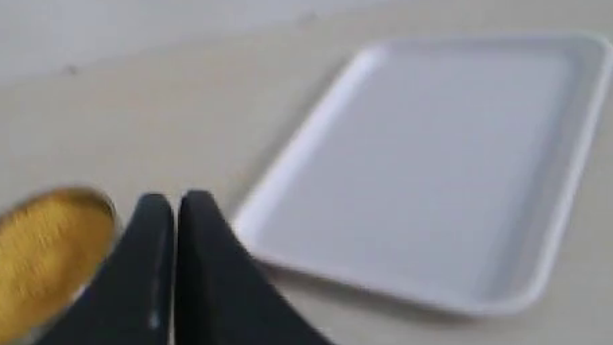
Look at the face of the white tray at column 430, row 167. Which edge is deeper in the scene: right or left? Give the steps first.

Normal (right, down, forward): (-0.29, -0.76, -0.58)
Result: The left edge

